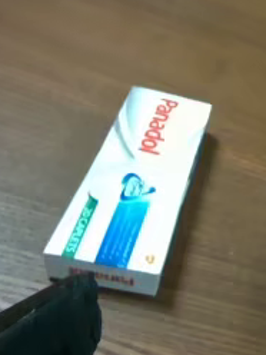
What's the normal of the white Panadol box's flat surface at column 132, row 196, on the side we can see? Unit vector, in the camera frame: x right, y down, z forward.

[0.00, -0.60, -0.80]

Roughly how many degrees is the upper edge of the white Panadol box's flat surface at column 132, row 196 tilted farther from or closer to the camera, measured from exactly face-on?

farther by 35°

